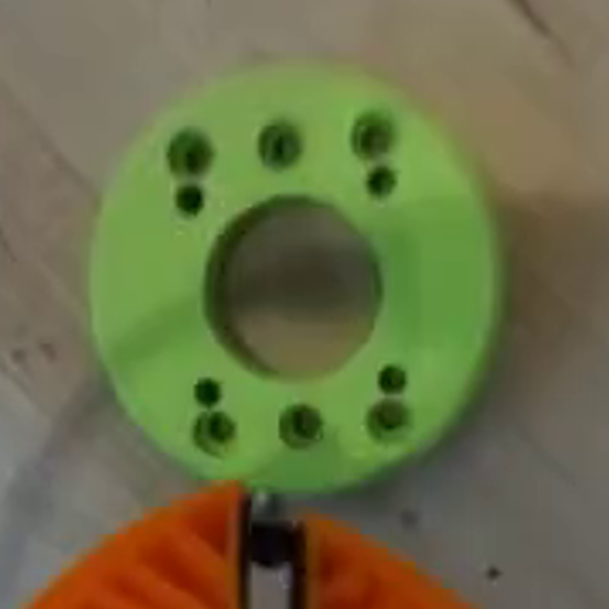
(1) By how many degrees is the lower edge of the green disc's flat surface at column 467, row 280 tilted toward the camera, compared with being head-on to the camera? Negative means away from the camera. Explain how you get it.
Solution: Normal (right, down, forward): x=-0.06, y=0.03, z=-1.00
Result: -1
